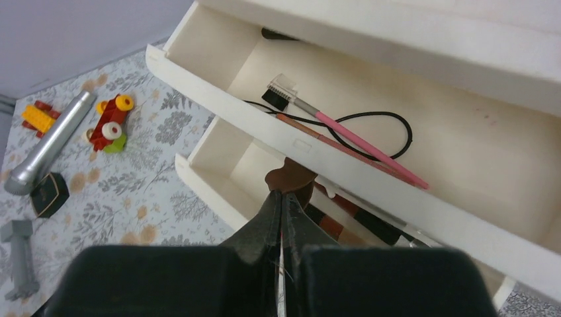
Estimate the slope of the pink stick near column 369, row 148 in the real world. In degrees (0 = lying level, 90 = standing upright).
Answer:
5°
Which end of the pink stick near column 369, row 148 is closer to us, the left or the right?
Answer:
the right end
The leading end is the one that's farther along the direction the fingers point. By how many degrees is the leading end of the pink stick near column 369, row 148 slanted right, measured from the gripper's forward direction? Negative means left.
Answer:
-48
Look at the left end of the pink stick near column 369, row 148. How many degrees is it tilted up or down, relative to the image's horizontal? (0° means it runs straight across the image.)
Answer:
up by 34°
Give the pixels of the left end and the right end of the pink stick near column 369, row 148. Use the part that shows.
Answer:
column 316, row 113 and column 428, row 187
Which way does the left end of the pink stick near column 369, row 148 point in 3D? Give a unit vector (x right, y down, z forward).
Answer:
x=-0.74, y=-0.57, z=0.37
